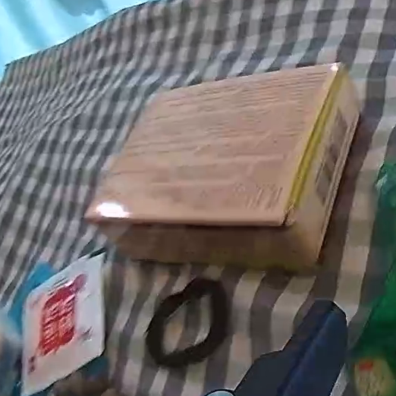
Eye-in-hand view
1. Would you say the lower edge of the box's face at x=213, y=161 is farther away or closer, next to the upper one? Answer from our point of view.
closer
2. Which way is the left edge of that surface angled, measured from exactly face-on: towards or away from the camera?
away
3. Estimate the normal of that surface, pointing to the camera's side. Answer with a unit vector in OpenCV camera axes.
[-0.55, -0.57, -0.61]
